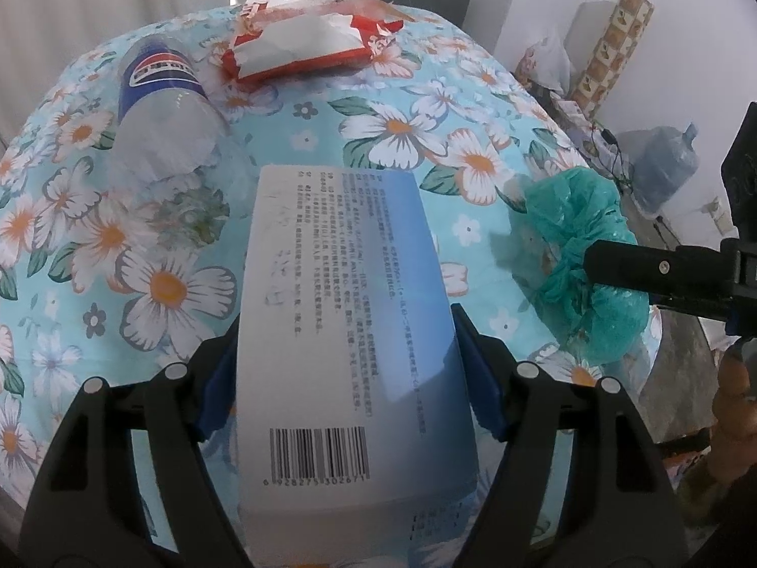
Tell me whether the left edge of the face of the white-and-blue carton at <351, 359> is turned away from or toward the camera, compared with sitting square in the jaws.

Toward.

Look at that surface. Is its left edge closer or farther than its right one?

Closer.

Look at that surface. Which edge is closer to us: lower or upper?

Lower.

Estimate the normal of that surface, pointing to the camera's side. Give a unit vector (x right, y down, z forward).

(0.24, -0.46, -0.85)

